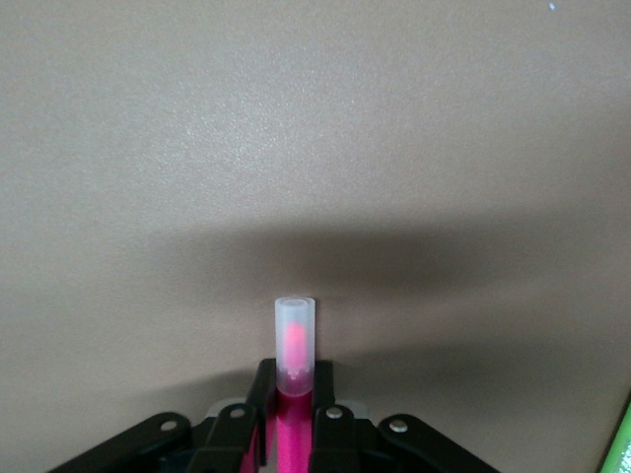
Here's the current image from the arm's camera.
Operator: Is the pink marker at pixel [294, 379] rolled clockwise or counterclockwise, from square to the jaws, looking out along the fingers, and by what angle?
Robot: 1° clockwise.
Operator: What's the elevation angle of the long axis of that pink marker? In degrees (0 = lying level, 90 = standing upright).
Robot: 7°.
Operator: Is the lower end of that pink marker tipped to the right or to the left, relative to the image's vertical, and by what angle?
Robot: 0°.
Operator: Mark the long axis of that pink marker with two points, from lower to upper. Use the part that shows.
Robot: [294, 472] and [294, 298]
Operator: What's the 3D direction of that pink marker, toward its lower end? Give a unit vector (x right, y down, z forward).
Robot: [0.00, 1.00, 0.01]
